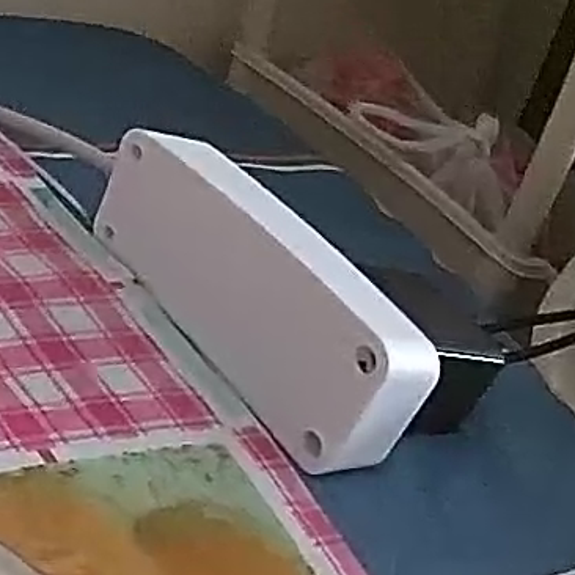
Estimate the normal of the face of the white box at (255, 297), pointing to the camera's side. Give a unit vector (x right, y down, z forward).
x=-0.62, y=-0.03, z=-0.78
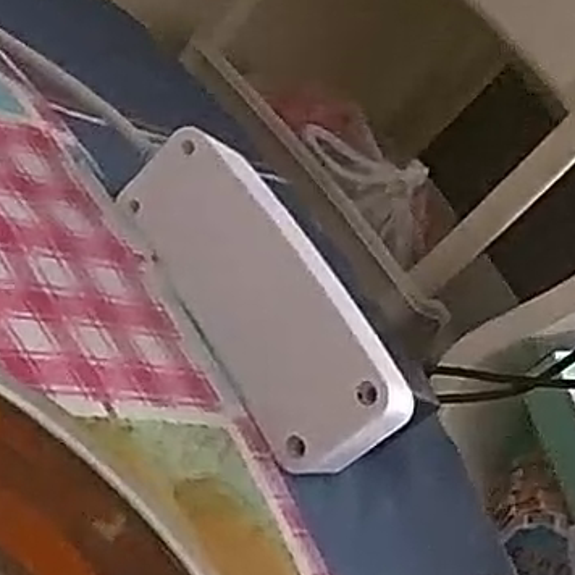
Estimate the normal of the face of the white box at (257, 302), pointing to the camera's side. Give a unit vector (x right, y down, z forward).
x=-0.40, y=-0.15, z=-0.90
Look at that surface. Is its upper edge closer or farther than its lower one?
farther
